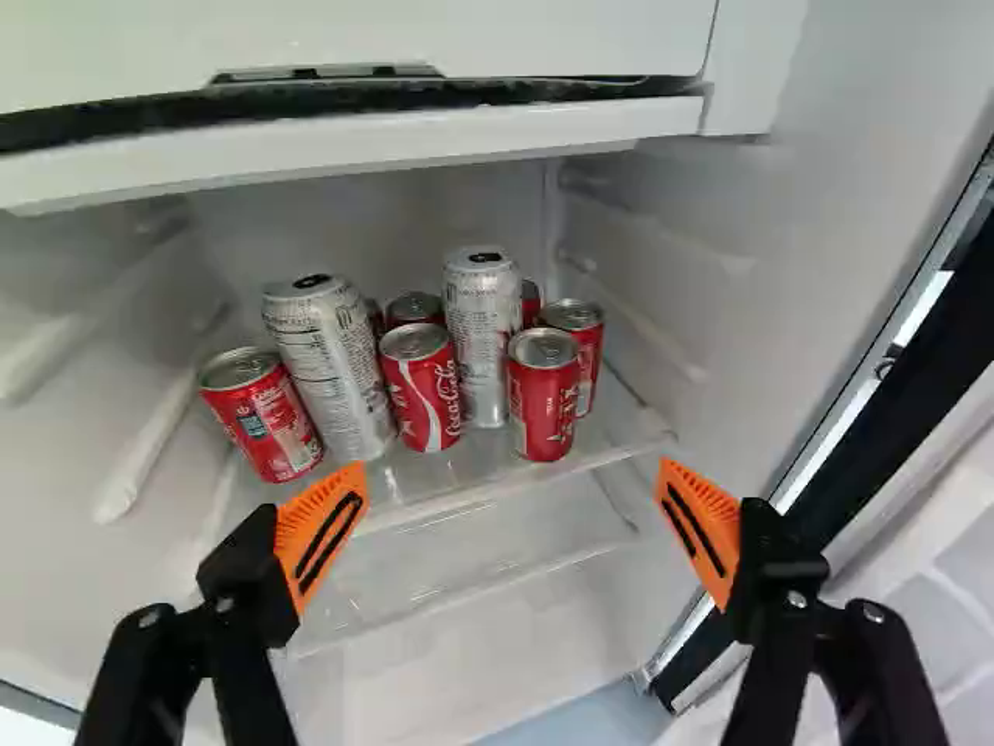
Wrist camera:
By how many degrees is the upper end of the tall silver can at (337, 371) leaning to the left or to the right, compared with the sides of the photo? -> 18° to the left.
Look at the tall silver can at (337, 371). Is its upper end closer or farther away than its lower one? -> Closer.
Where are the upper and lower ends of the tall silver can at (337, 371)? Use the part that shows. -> (306, 275) and (365, 461)
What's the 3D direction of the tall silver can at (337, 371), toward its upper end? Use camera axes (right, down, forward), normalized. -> x=-0.03, y=-0.85, z=-0.53
